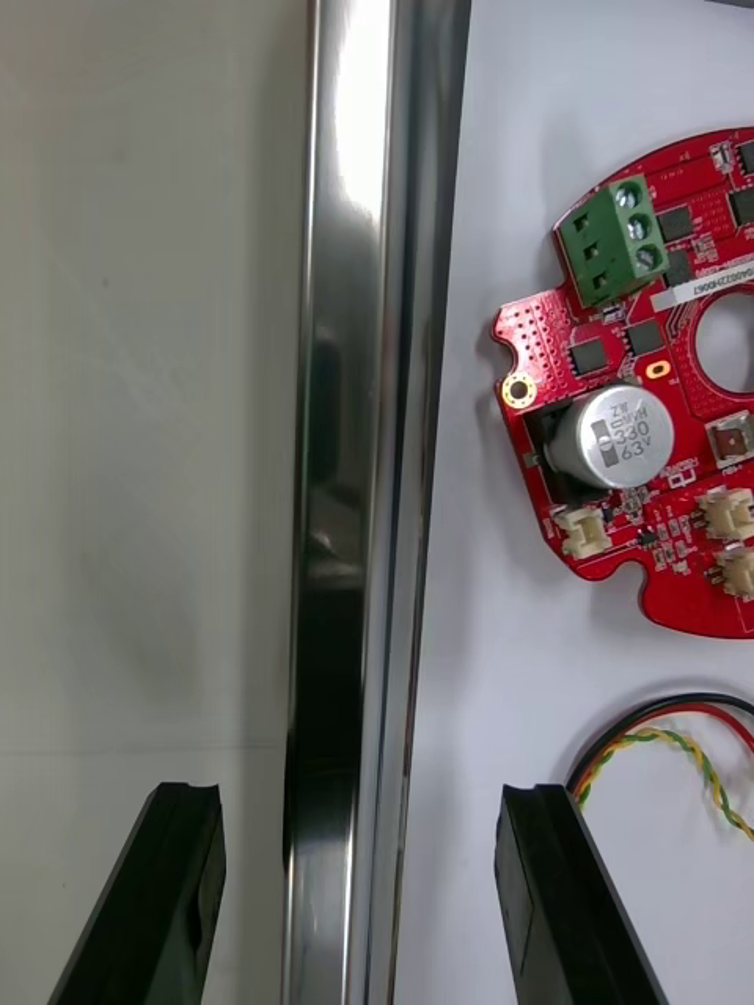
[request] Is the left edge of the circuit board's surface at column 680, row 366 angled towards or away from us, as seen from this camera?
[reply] towards
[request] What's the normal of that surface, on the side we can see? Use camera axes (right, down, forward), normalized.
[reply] [0.07, 0.04, -1.00]
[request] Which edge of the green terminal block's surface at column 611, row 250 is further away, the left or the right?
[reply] left
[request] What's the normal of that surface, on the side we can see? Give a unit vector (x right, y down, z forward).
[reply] [-0.90, 0.32, -0.31]
